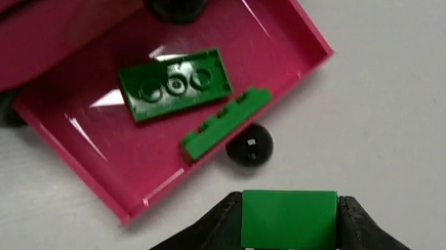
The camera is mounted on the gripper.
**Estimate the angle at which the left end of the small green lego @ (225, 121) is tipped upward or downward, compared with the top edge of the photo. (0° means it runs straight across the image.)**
38 degrees downward

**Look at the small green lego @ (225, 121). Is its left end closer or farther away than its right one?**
closer

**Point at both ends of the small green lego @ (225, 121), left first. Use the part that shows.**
(182, 154) and (268, 89)

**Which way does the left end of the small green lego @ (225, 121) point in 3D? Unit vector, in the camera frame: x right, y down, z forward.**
x=-0.76, y=0.60, z=-0.27

